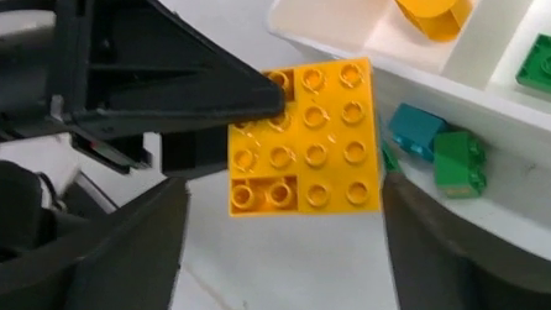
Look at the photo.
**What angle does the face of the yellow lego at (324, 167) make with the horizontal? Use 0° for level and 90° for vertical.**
18 degrees

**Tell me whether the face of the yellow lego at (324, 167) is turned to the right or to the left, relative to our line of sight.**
Left

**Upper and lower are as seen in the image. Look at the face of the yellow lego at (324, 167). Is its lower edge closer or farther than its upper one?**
Closer

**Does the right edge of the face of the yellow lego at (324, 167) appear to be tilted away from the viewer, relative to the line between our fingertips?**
No

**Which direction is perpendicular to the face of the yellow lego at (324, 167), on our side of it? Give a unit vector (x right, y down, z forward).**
(-0.34, -0.20, -0.92)

